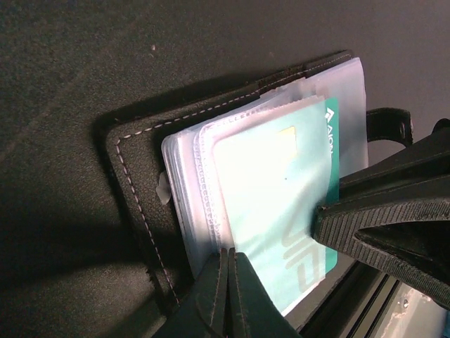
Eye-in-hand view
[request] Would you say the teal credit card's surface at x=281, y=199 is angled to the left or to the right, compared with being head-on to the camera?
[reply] right
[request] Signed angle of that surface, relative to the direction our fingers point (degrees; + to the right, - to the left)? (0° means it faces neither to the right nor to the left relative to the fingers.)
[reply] 38
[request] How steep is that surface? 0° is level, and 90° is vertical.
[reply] 8 degrees
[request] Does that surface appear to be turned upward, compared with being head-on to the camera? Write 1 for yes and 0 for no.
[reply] 0
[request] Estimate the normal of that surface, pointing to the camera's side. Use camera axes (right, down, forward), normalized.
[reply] (0.60, 0.18, -0.78)
